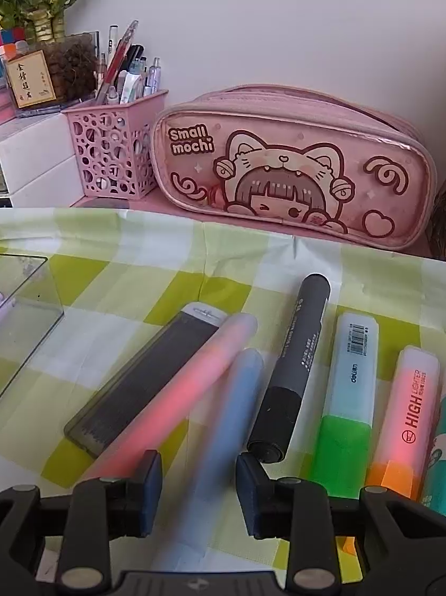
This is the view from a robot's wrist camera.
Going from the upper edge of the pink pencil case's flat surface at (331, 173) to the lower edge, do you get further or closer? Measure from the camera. Further
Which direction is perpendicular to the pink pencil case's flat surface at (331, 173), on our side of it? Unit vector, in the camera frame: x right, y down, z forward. x=-0.25, y=0.56, z=-0.79
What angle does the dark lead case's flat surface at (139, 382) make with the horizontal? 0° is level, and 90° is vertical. 3°
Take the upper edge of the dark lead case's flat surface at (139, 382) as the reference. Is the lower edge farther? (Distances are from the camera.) No
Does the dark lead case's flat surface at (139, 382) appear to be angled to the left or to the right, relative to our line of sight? Left
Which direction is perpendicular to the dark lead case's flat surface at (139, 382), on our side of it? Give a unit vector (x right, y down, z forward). x=-0.07, y=-0.78, z=-0.62
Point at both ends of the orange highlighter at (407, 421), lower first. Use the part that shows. (389, 494) and (420, 347)
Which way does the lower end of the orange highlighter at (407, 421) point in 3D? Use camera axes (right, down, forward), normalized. x=-0.44, y=0.57, z=-0.69
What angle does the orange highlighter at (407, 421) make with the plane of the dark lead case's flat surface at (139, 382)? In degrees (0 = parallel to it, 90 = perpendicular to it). 1°
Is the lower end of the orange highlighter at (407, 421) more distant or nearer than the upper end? Nearer
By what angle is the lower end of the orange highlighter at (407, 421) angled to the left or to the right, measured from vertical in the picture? 12° left
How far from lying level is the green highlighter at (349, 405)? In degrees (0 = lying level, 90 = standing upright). 0°
